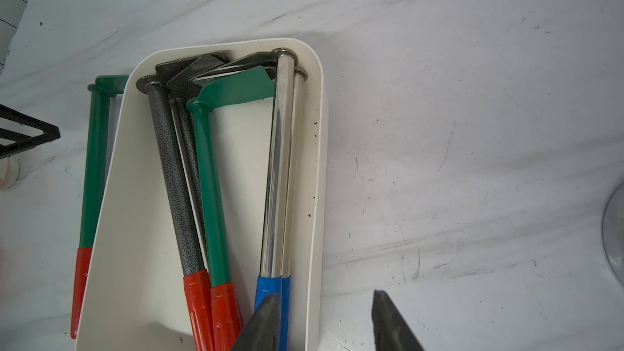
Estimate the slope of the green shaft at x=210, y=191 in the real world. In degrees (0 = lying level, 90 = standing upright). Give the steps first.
Ends: upper x=198, y=98; lower x=222, y=284
Axis, lower to upper (right, down, forward): (-0.25, -0.93, 0.27)
Up: (-0.21, -0.19, -0.96)
Result: 2°.
